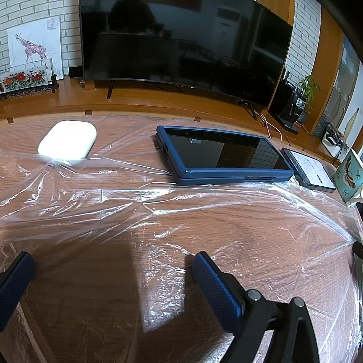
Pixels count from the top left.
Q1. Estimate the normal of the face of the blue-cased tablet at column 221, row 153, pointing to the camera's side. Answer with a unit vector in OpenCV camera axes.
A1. (0.28, -0.67, -0.69)

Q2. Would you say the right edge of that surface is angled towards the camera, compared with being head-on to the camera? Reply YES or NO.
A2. NO

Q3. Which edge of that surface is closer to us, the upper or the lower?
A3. Lower

